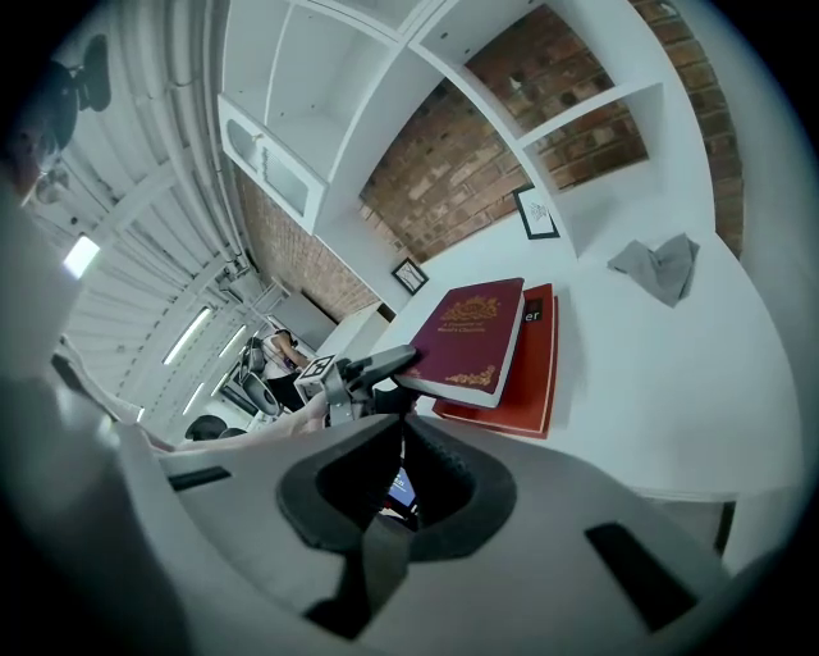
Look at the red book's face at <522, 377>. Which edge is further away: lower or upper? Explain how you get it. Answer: Normal (right, down, forward): x=-0.66, y=-0.63, z=-0.41
Result: upper
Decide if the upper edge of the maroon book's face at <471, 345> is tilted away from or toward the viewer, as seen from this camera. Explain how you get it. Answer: Normal (right, down, forward): x=-0.44, y=-0.75, z=-0.49
Result: away
